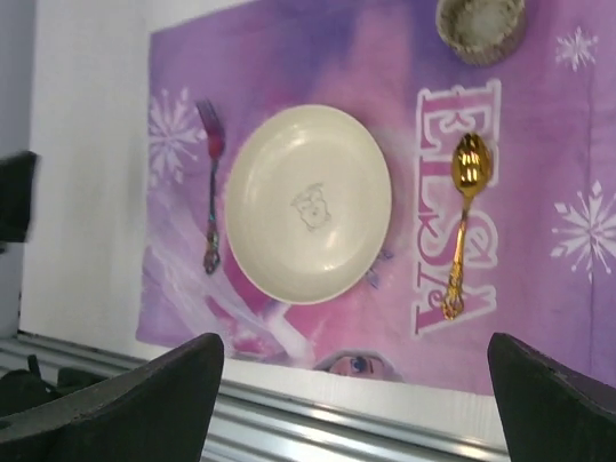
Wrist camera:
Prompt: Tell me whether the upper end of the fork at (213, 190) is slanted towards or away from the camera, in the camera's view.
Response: Away from the camera.

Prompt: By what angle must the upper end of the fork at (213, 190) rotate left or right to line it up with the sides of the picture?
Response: Turn it left by 2°.

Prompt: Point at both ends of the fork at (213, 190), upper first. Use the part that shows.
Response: (216, 101) and (210, 275)

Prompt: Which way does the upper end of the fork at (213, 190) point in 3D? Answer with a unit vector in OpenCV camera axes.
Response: (0.03, -0.99, 0.10)

